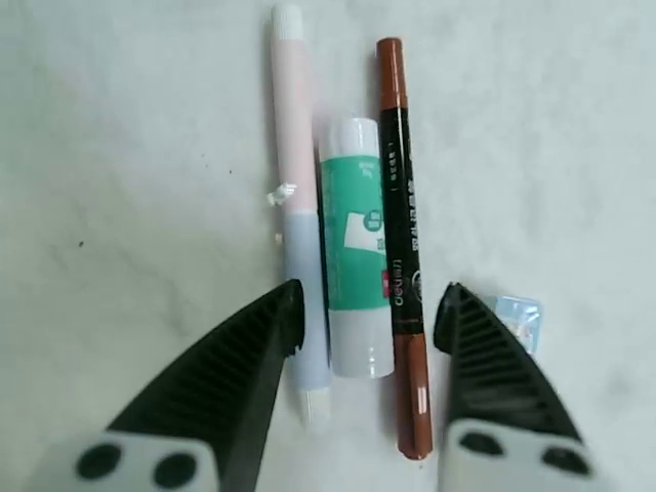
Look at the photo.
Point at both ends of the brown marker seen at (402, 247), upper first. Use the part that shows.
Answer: (388, 38) and (417, 458)
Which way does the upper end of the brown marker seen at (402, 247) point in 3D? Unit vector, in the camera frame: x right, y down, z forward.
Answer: (-0.07, -1.00, 0.04)
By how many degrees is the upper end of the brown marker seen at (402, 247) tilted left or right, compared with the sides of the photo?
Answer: 4° left
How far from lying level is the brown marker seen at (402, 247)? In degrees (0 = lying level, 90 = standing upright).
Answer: 1°
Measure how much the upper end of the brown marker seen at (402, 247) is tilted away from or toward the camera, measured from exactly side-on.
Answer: 1° away
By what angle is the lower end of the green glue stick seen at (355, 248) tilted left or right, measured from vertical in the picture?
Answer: 5° right
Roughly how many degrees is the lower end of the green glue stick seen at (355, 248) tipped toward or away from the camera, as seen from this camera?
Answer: 1° away
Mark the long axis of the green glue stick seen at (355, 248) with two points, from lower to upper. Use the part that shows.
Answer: (366, 378) and (345, 118)
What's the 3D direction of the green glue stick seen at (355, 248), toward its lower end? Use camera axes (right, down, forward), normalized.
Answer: (0.08, 1.00, 0.00)
